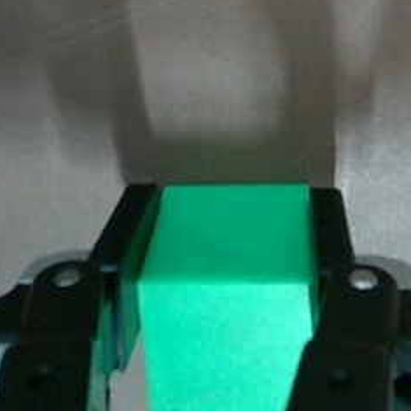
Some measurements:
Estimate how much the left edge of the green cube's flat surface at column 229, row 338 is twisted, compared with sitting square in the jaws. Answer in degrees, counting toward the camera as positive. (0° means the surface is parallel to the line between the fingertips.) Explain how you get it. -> Normal (right, down, forward): x=-0.08, y=0.45, z=-0.89
Line between the fingertips: x=0.99, y=0.00, z=-0.11
Result: 1
